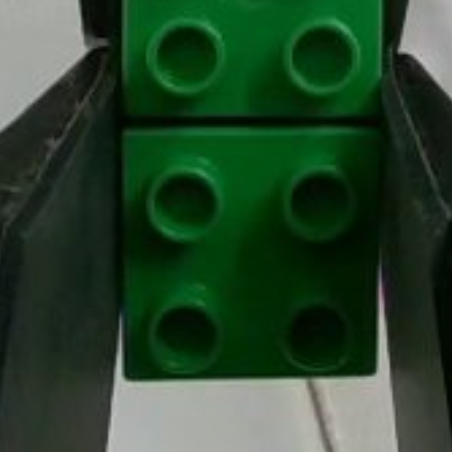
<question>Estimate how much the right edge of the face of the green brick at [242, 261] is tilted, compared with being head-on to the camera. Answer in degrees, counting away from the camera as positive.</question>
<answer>0</answer>
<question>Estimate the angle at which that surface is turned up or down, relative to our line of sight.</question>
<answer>Down by 20 degrees.</answer>
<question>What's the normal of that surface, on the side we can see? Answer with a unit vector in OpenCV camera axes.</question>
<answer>[-0.02, 0.32, -0.95]</answer>
